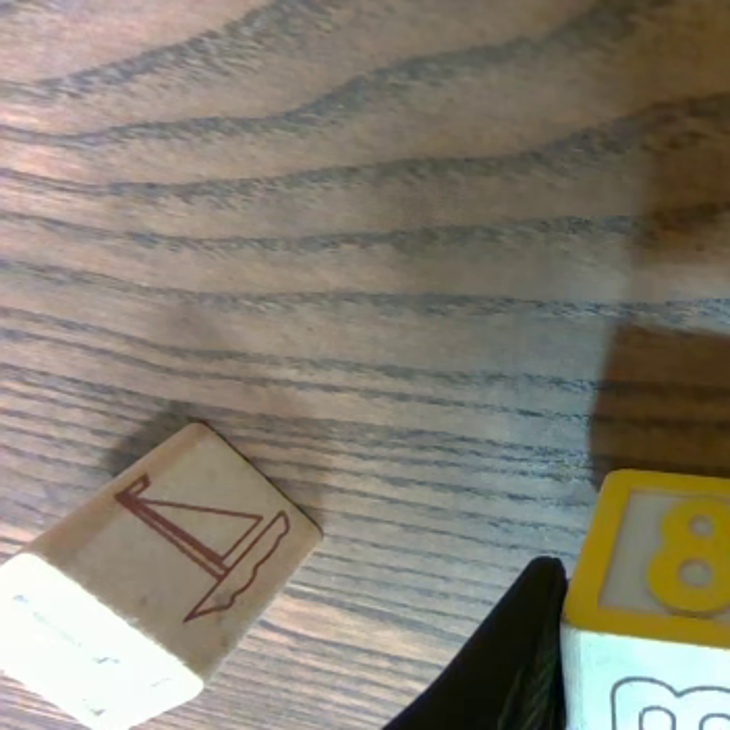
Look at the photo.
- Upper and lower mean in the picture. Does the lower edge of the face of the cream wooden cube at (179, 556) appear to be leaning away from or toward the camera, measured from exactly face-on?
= Toward
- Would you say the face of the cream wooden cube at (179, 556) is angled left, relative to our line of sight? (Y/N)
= N
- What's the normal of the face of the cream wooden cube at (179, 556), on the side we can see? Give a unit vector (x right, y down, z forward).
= x=0.56, y=-0.45, z=-0.70
